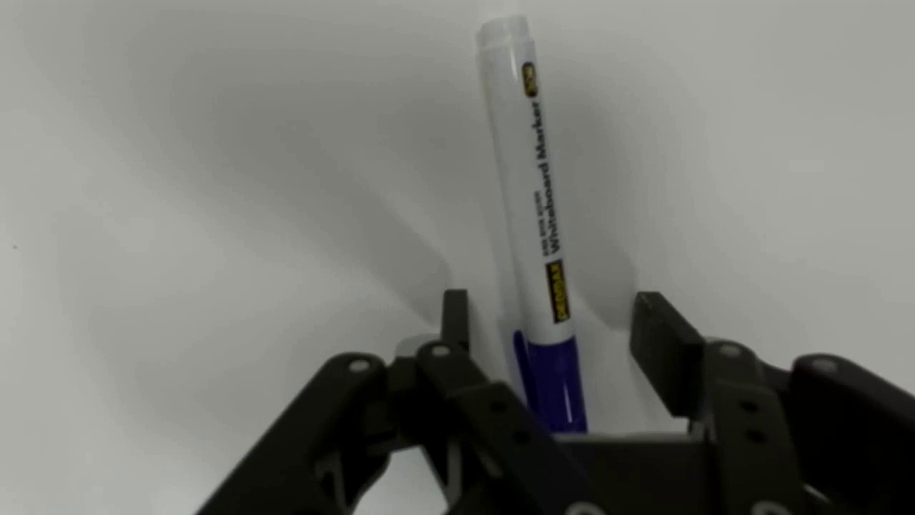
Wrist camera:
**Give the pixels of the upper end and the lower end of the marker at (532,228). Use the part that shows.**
(501,17) and (562,433)

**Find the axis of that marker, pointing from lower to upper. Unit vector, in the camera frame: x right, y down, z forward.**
[-0.17, -0.97, -0.17]

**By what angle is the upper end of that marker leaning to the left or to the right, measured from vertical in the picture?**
8° left

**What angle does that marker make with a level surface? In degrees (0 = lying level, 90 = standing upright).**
4°

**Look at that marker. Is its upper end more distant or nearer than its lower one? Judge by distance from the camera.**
nearer

